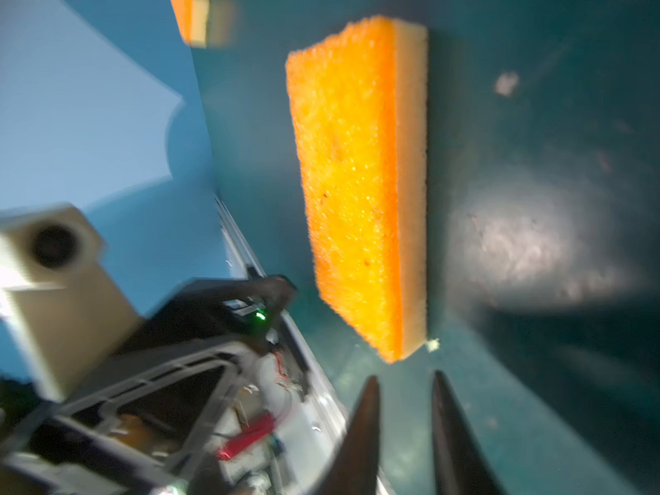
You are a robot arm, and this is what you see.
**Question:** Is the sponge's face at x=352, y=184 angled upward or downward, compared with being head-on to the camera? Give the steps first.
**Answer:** Normal (right, down, forward): (-0.87, 0.29, -0.40)
Result: Downward

